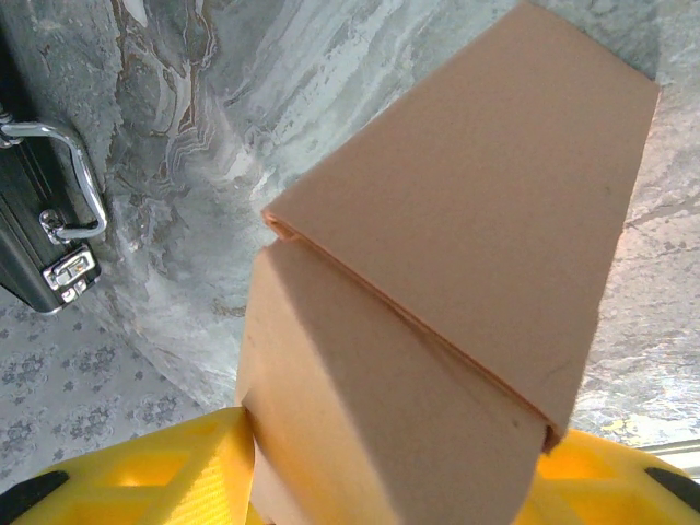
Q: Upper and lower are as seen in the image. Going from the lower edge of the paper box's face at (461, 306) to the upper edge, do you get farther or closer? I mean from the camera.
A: Farther.
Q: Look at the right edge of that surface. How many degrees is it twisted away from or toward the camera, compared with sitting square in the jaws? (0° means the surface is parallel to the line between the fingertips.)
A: 11 deg away.
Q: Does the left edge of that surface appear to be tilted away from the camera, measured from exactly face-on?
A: No.
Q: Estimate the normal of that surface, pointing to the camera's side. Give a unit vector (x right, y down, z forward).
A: [0.18, -0.42, -0.89]
